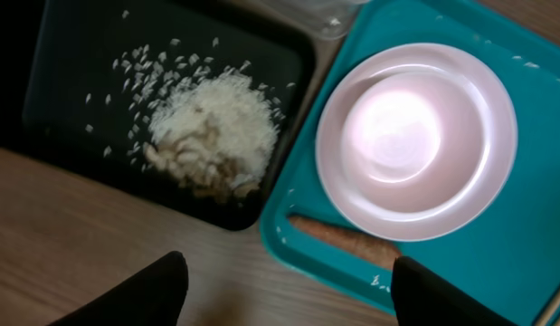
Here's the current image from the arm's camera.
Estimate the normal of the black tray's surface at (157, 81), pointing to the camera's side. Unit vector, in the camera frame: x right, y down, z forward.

(-0.05, 0.16, -0.99)

